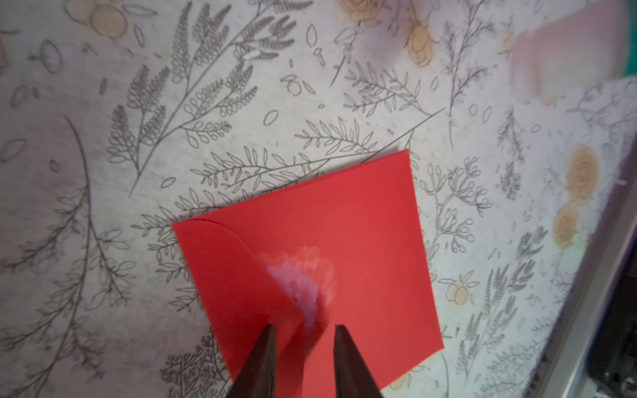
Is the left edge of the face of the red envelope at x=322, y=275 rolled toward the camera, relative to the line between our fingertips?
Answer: yes
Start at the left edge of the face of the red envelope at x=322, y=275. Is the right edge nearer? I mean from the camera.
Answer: no
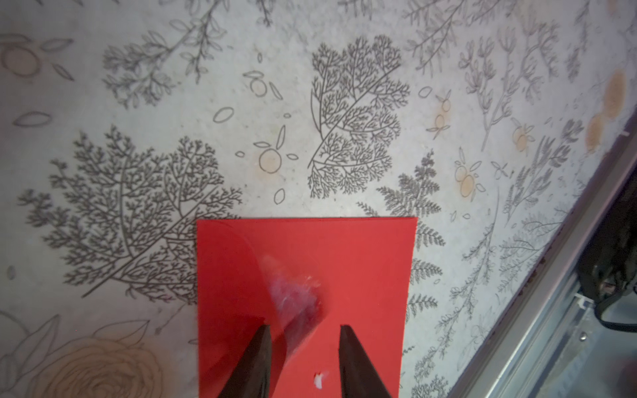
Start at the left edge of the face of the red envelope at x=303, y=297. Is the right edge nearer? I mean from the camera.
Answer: no
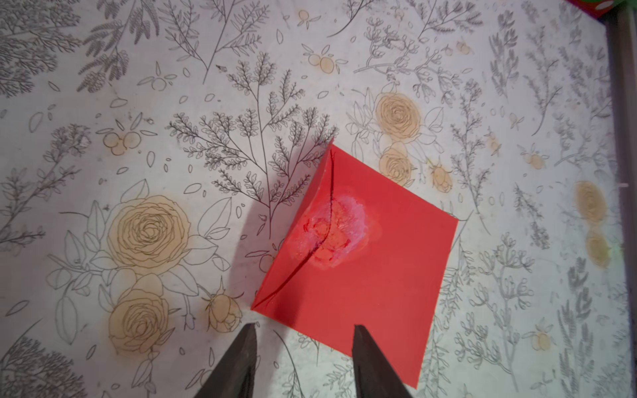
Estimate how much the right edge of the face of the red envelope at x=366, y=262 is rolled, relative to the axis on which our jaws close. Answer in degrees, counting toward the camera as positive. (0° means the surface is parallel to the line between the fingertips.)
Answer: -18
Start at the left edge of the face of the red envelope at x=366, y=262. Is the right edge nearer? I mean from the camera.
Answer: no
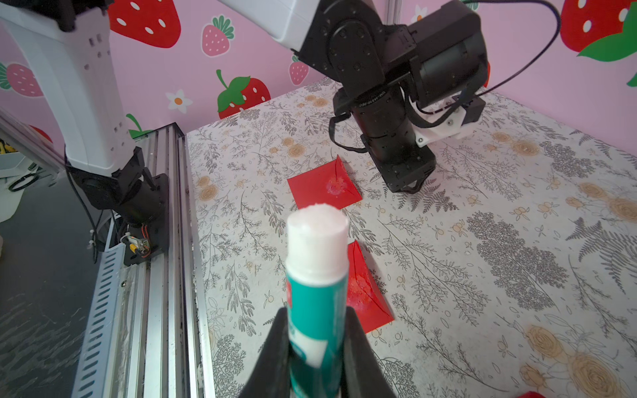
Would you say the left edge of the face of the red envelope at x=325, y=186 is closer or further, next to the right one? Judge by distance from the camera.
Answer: further
